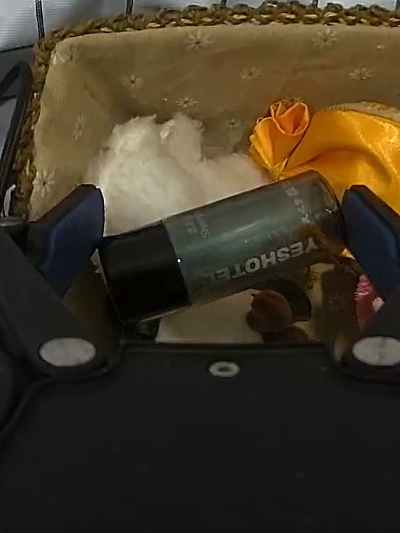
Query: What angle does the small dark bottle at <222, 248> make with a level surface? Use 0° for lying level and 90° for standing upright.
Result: 1°
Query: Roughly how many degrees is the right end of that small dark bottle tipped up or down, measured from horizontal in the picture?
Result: up by 20°
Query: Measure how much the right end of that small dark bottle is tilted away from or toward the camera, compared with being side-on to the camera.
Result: away by 4°
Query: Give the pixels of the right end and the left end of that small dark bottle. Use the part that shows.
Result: <339, 203> and <104, 288>
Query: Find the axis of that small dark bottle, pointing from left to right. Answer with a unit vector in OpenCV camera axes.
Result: [0.94, -0.34, 0.02]
